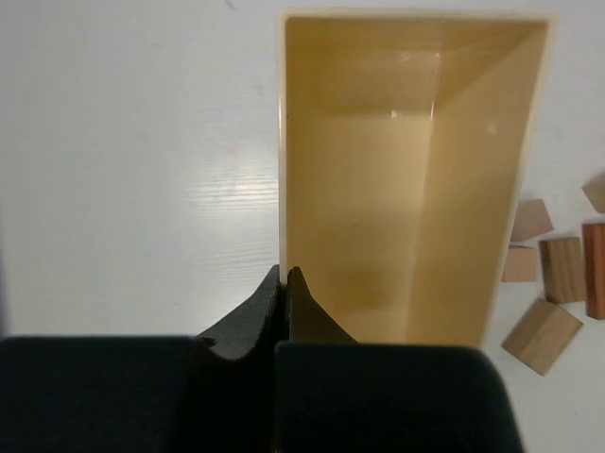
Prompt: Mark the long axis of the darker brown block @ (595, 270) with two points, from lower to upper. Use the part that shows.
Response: (597, 319) and (593, 223)

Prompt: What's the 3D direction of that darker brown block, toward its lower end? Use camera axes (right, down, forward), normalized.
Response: (0.07, 1.00, 0.02)

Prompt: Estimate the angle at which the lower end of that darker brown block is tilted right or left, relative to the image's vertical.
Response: 3° right

